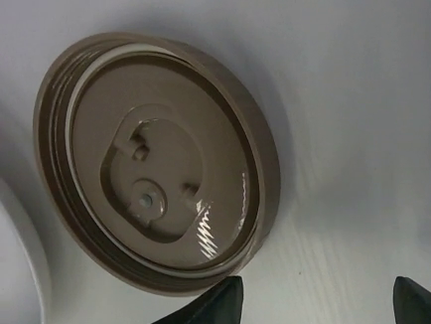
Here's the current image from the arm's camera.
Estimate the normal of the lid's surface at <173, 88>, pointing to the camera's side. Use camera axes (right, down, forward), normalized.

x=-0.49, y=0.20, z=-0.85

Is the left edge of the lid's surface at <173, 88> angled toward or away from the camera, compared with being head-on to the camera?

away

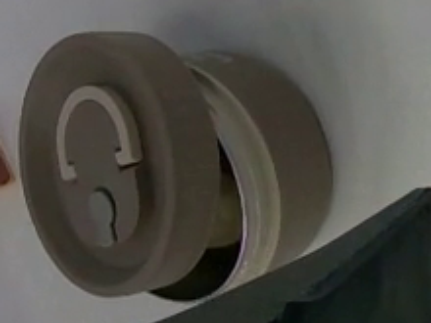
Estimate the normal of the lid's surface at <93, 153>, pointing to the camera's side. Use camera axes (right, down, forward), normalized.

x=-0.80, y=0.12, z=-0.59

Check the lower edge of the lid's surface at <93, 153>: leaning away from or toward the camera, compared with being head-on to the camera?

away

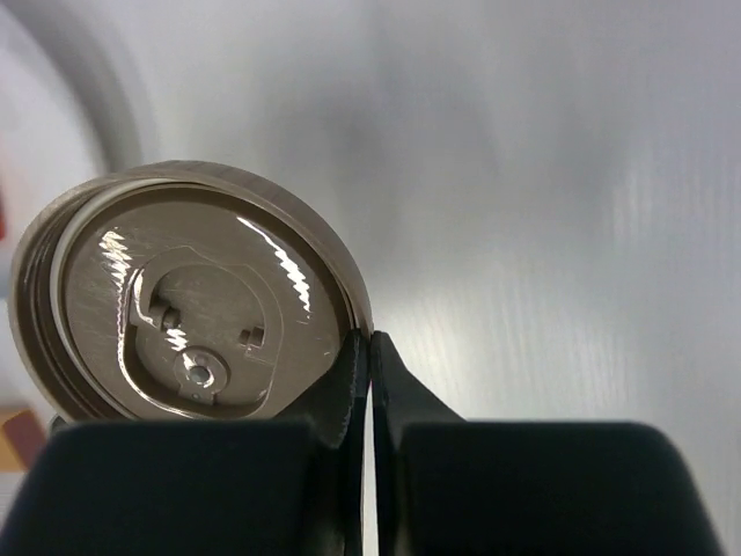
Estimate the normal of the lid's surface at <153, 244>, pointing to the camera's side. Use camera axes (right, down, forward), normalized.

x=-0.10, y=0.38, z=-0.92

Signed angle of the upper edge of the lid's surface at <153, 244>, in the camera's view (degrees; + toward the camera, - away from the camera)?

22

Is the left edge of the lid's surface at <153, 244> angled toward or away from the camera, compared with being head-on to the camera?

away

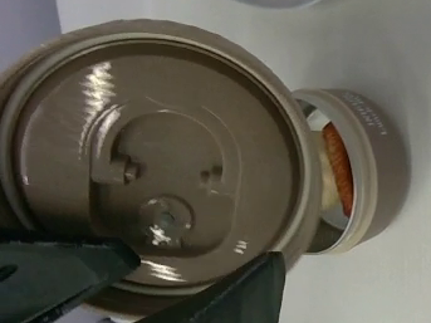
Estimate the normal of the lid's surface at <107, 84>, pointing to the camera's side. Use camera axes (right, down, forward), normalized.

x=-0.19, y=0.22, z=-0.96

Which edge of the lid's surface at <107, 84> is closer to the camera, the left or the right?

the right edge

